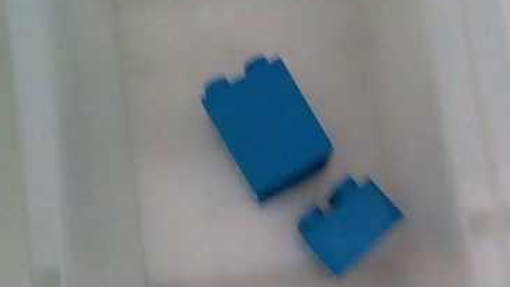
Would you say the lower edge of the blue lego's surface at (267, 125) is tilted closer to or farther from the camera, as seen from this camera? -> closer
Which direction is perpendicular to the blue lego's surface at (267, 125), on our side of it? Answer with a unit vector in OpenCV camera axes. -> x=-0.07, y=-0.29, z=-0.95
